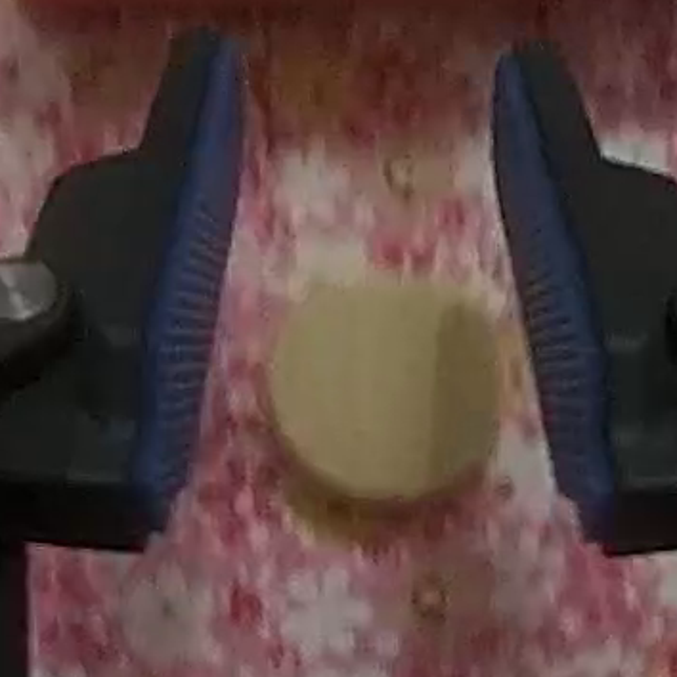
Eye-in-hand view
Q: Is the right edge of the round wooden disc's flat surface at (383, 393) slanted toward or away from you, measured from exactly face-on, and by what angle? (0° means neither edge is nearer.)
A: away from me by 7 deg
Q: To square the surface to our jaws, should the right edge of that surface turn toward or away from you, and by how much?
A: turn it toward me by 5 deg
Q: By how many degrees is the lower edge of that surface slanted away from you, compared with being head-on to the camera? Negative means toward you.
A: -6
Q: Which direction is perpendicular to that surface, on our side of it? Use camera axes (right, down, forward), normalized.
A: x=0.09, y=-0.14, z=-0.99
